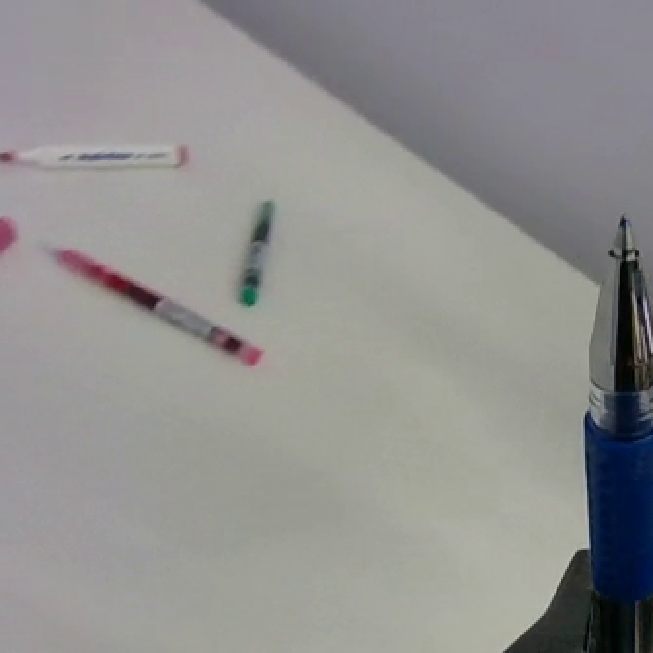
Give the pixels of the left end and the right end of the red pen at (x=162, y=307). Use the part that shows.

(x=49, y=246) and (x=259, y=359)

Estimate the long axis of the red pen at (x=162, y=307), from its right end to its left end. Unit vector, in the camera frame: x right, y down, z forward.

x=-0.86, y=-0.48, z=0.17

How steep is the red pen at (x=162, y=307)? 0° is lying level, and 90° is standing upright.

1°

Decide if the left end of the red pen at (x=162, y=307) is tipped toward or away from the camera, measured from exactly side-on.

away from the camera

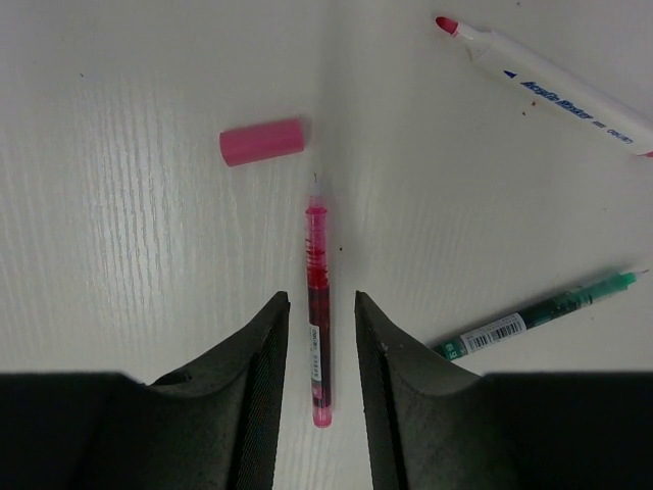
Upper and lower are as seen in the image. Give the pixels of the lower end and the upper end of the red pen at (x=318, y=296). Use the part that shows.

(x=323, y=427) and (x=314, y=175)

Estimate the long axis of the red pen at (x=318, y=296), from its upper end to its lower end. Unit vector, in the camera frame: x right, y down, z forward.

x=0.02, y=0.95, z=0.31

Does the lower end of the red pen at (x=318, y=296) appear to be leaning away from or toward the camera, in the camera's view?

away from the camera

